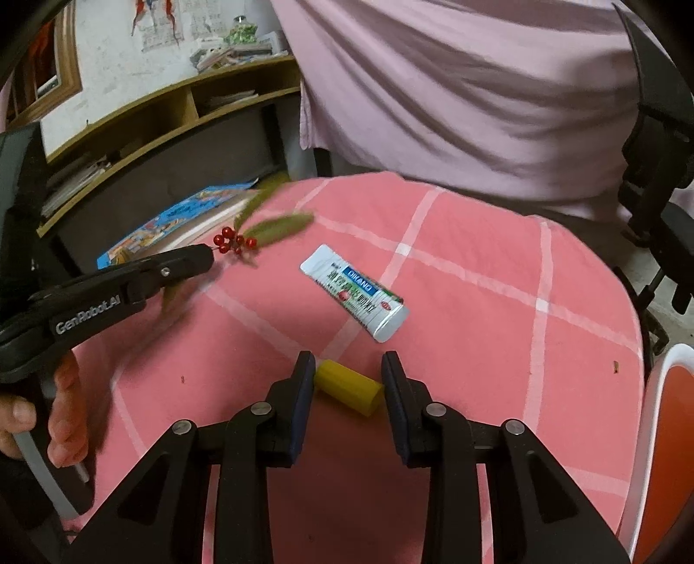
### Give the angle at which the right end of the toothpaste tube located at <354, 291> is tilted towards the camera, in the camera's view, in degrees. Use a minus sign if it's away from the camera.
37

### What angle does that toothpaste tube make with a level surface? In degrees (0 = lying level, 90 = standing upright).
1°.

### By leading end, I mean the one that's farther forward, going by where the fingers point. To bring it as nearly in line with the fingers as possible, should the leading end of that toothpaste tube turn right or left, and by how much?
Turn it right by 39°.

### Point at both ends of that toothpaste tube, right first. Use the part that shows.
<397, 329> and <311, 253>

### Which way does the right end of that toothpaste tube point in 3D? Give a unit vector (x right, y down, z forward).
[0.60, 0.52, -0.61]

